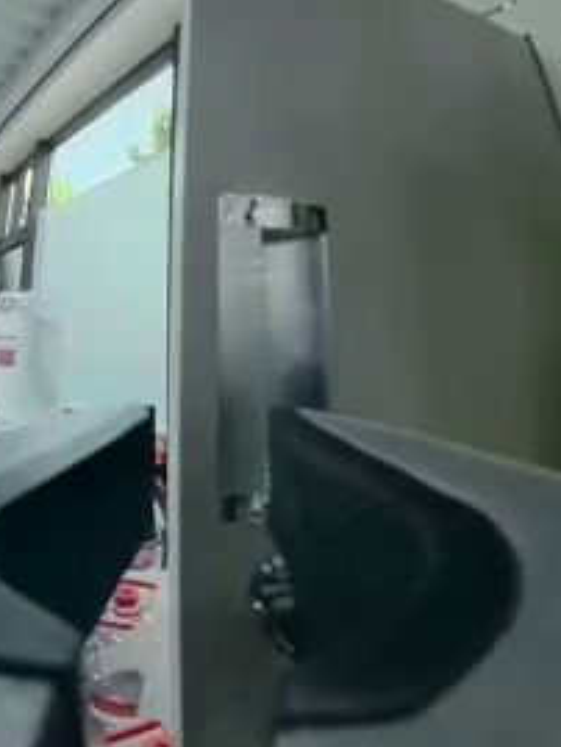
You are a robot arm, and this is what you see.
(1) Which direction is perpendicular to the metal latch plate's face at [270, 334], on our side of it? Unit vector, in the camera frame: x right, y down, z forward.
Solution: x=0.45, y=0.08, z=-0.89
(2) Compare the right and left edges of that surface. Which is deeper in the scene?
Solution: right
